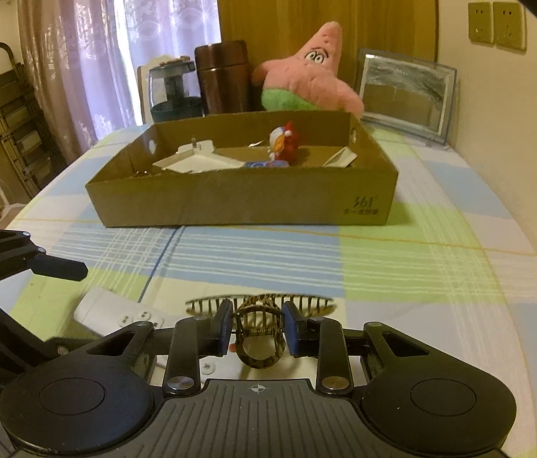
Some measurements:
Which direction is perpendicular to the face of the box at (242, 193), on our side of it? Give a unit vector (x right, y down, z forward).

[-0.05, 0.65, -0.76]

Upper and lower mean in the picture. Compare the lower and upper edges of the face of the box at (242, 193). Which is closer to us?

The upper edge.

